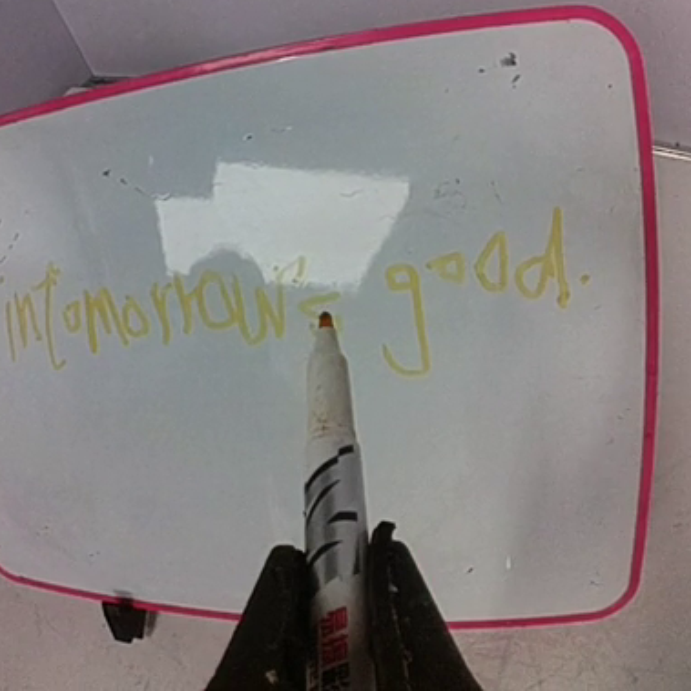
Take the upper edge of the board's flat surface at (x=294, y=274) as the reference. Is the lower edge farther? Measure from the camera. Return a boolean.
True
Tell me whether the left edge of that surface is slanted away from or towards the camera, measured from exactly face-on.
Away
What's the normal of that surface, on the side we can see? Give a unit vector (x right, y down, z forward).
x=-0.17, y=0.42, z=-0.89
